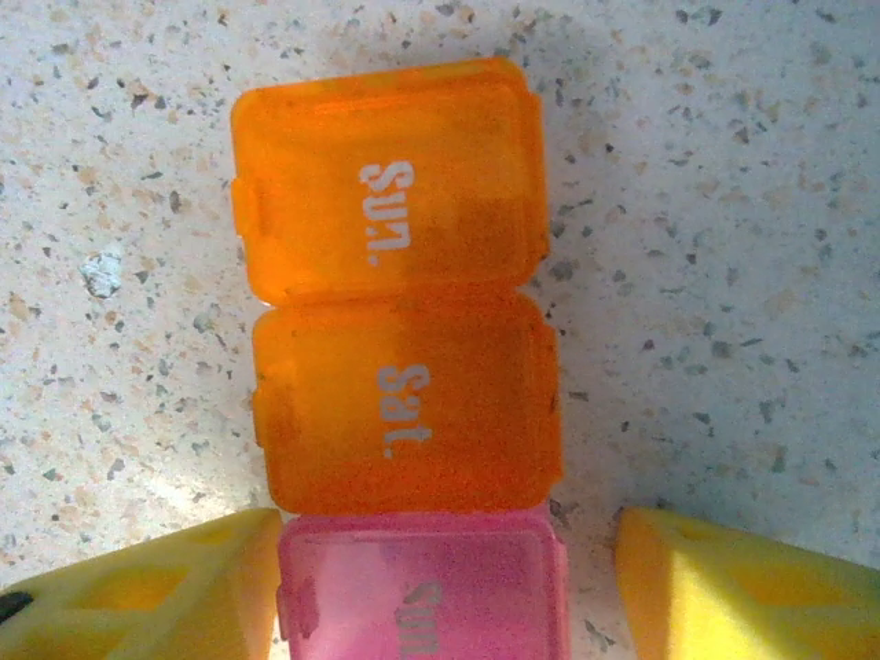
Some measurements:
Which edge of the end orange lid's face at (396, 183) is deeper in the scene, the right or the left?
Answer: Left.
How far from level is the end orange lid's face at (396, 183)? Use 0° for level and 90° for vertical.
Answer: 2 degrees.
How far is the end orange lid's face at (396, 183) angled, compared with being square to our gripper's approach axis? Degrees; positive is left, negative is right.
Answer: 4
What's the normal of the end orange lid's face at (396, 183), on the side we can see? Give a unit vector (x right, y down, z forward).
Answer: [-0.07, 0.08, -0.99]
